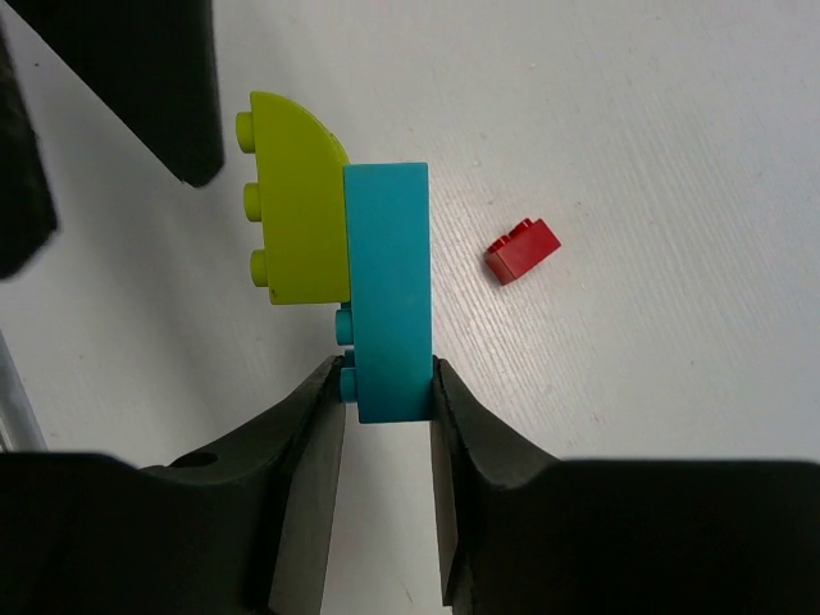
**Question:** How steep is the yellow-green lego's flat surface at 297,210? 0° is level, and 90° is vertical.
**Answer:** 17 deg.

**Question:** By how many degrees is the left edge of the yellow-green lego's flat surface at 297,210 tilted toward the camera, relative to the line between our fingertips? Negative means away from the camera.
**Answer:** 4

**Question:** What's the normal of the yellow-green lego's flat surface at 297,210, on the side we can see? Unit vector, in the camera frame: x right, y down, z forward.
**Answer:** x=0.06, y=0.23, z=-0.97

